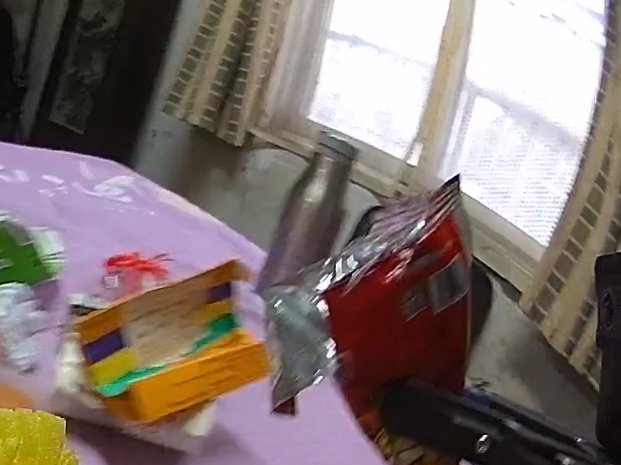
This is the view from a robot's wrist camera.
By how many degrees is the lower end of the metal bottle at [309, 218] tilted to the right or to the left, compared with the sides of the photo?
Left by 27°.
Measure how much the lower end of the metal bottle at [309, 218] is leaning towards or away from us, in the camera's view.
Towards by 1°.
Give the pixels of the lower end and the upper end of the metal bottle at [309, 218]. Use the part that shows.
[268, 295] and [346, 140]
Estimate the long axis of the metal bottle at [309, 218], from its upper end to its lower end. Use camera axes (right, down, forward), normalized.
x=-0.50, y=0.87, z=0.01
